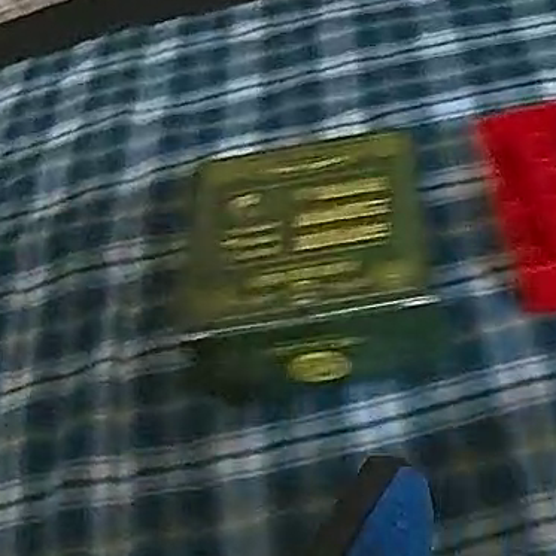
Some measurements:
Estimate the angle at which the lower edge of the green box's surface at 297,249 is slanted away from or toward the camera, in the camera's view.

43° toward.

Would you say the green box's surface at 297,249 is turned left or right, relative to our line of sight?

Left.

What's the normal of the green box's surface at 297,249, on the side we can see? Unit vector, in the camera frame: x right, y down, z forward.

x=-0.26, y=-0.64, z=-0.73

